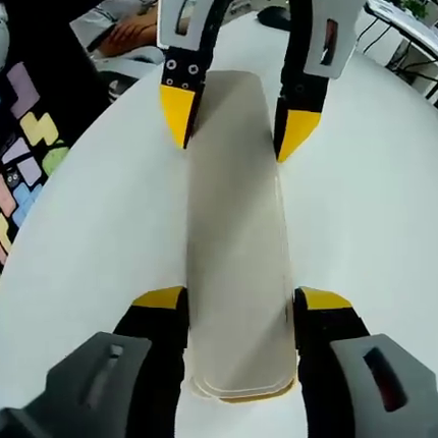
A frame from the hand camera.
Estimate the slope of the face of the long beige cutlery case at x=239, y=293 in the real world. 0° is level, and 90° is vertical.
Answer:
6 degrees
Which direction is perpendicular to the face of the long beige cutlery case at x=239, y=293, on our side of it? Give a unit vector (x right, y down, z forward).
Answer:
x=-0.05, y=-0.37, z=-0.93
